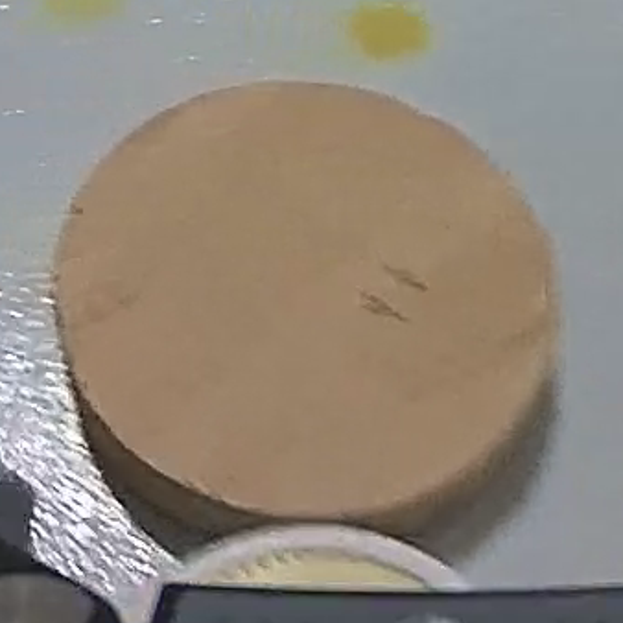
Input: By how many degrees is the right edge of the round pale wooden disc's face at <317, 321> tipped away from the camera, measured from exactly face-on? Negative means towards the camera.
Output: 4
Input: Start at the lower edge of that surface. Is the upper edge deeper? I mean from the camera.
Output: Yes
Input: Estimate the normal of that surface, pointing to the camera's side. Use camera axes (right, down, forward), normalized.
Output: x=0.06, y=-0.45, z=-0.89
